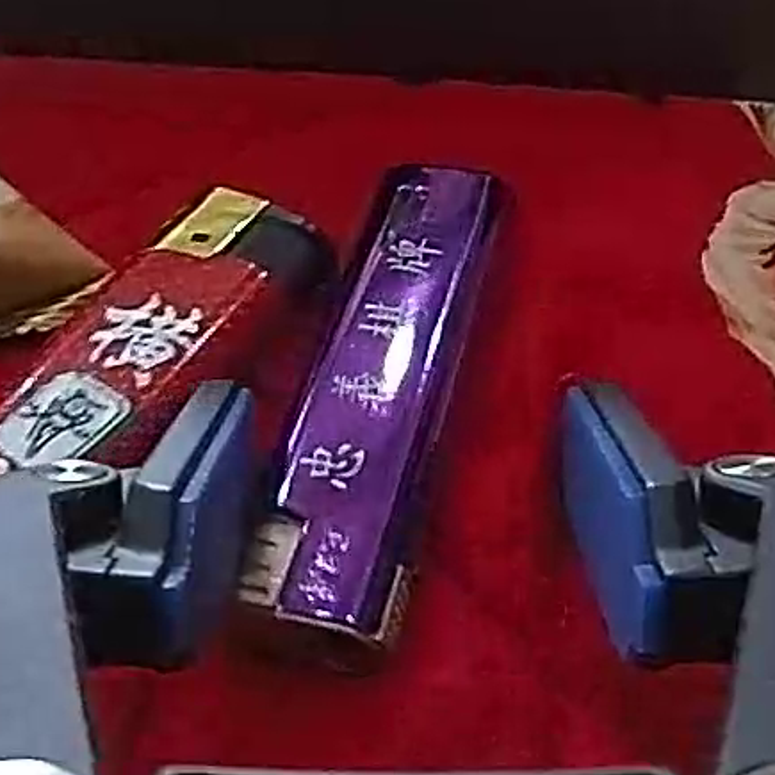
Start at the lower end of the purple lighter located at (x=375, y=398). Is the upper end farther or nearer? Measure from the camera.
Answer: Farther.
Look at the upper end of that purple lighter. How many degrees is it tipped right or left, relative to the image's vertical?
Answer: Right by 19 deg.
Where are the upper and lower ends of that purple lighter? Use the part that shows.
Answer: (x=453, y=164) and (x=295, y=631)
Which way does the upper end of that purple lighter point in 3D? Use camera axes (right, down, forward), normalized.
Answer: (0.23, -0.71, 0.66)
